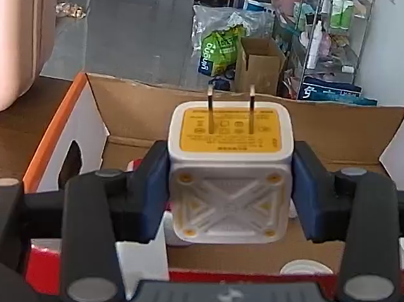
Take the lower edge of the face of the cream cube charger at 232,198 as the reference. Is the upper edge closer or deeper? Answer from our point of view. closer
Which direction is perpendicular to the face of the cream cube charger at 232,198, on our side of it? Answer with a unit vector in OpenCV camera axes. x=-0.04, y=0.59, z=-0.81
